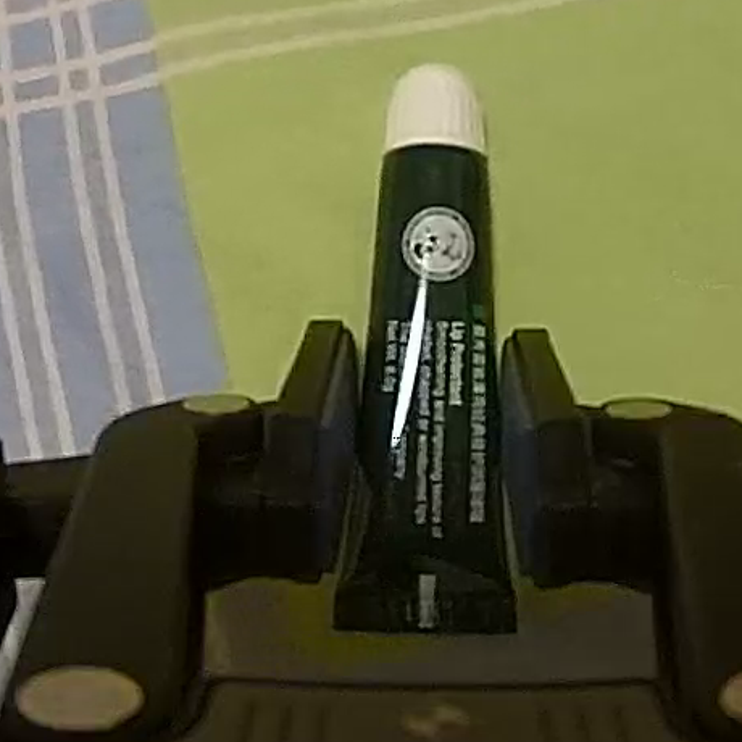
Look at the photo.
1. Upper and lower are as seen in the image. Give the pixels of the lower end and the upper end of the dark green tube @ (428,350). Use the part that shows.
(418,634) and (437,63)
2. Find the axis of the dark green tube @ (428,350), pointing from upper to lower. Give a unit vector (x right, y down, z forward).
(-0.06, 0.84, -0.54)
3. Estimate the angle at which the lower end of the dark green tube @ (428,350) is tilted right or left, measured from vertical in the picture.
2° left
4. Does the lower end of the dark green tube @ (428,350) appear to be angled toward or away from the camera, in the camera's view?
toward the camera
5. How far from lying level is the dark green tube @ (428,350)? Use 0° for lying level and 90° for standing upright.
20°
